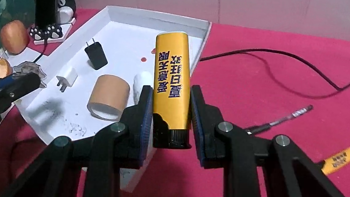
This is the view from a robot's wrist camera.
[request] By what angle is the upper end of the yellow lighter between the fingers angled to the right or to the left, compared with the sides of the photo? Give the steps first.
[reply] Ends: upper column 172, row 31; lower column 169, row 148
Result: 2° to the right
